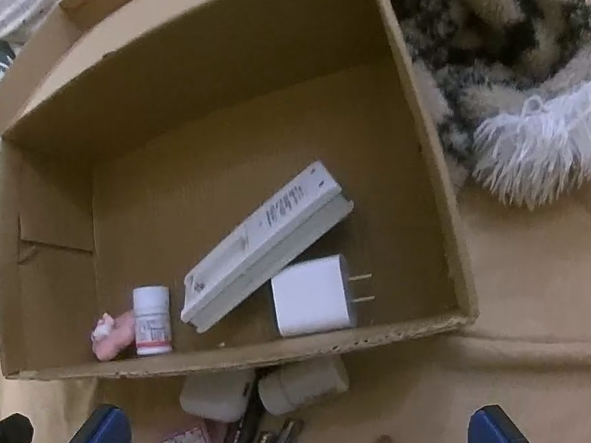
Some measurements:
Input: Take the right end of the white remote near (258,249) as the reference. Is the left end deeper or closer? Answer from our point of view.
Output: deeper
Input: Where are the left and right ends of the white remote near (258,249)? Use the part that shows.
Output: (180,319) and (338,181)
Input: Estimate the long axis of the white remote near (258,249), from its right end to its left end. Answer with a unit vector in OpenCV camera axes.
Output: [-0.75, 0.64, 0.19]
